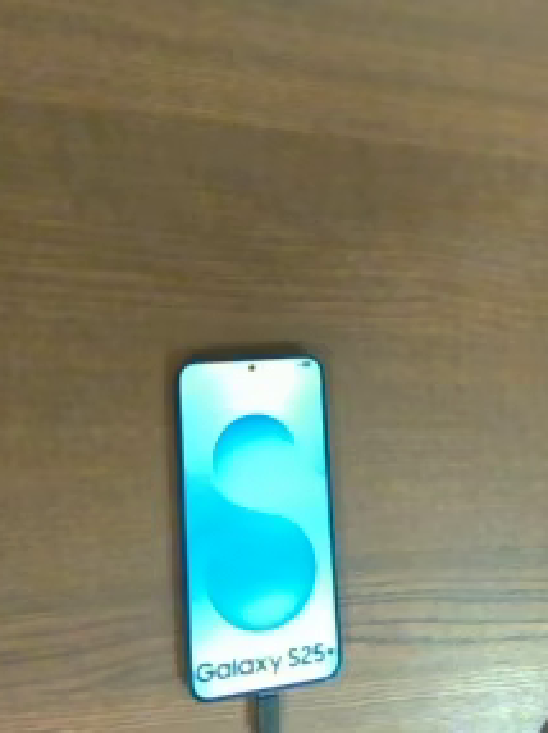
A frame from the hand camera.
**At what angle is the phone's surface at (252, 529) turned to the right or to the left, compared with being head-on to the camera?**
14° right.

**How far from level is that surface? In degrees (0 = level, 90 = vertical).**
2°.

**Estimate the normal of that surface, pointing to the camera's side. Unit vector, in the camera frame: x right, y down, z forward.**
[0.27, -0.03, -0.96]

